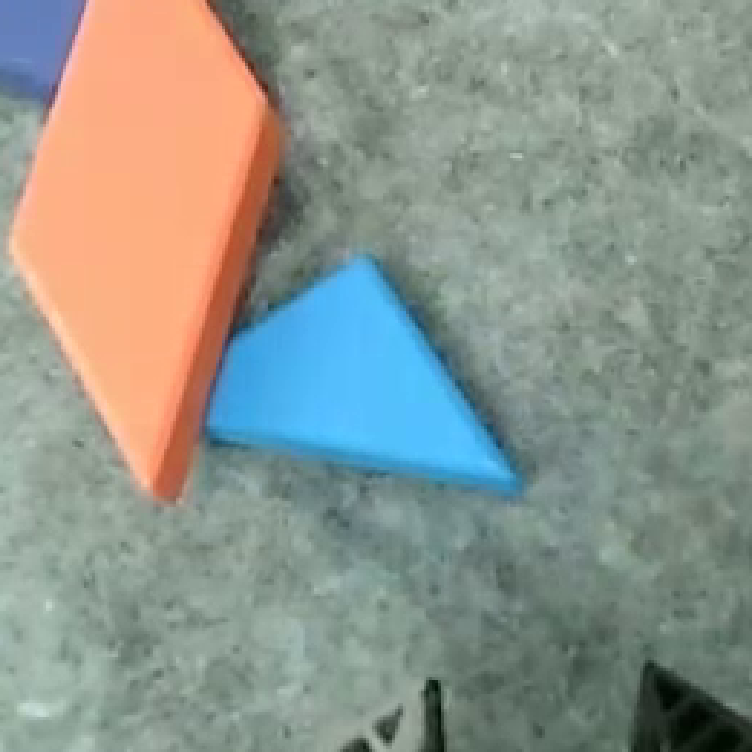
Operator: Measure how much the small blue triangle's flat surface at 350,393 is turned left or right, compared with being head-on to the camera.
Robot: left by 14°
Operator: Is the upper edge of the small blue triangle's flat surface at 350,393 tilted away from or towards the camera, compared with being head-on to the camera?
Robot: away
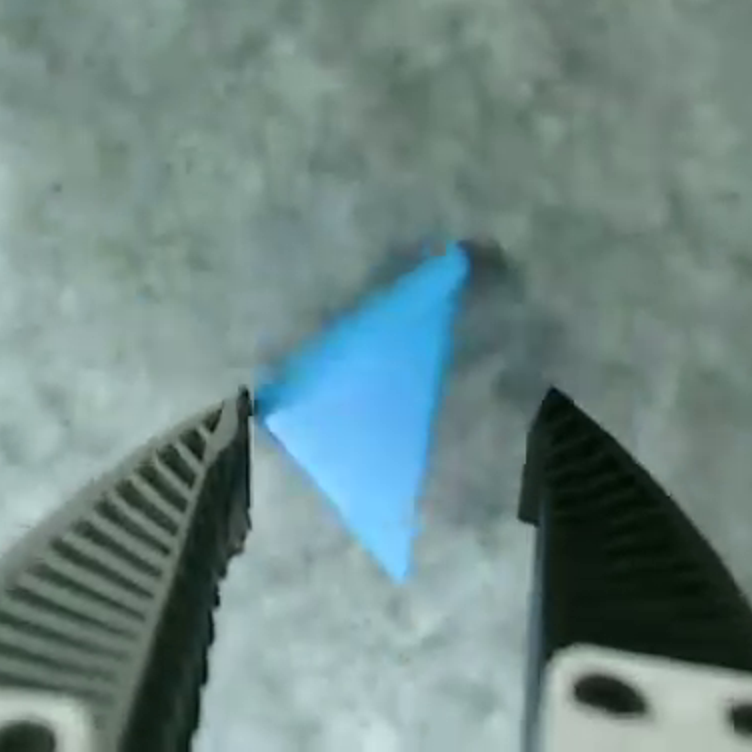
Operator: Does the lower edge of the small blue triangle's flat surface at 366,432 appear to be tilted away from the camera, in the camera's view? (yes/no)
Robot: yes
